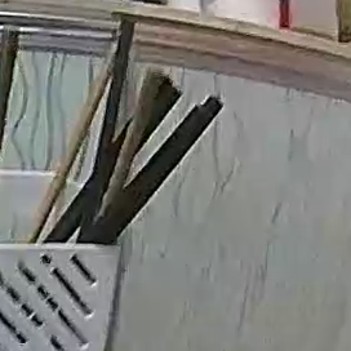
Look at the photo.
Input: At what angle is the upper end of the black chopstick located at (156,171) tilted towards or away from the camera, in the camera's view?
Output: 5 deg towards
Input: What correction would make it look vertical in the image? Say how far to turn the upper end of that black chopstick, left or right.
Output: turn it 40 deg left
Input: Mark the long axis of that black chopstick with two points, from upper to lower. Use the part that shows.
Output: (217,96) and (92,246)
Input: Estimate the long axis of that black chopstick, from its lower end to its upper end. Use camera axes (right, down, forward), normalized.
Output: x=0.67, y=-0.74, z=-0.07
